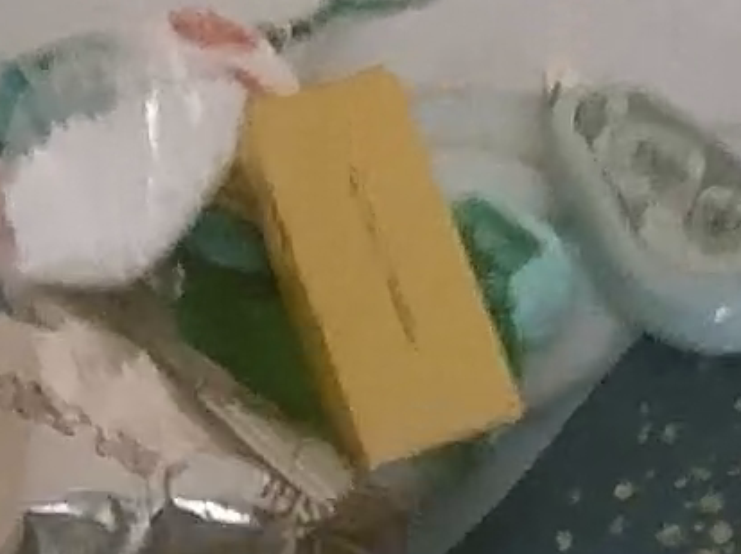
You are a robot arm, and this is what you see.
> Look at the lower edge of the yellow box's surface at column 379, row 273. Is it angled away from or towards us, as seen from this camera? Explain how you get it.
Normal (right, down, forward): [0.10, -0.24, -0.97]
Result: towards
